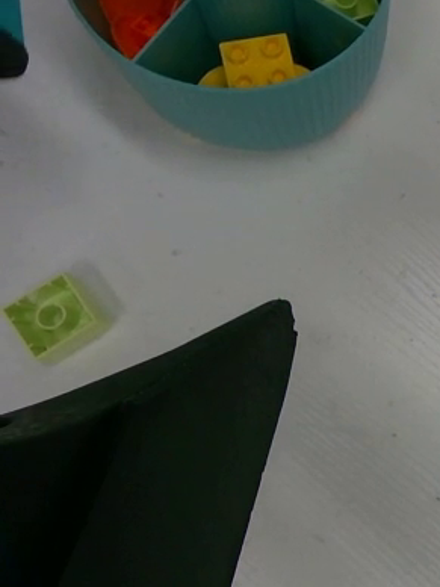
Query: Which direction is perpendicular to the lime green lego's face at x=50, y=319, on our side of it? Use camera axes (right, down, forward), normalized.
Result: (-0.21, -0.19, -0.96)
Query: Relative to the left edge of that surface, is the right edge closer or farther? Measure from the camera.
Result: closer
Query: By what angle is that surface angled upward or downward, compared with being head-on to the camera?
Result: 10 degrees up
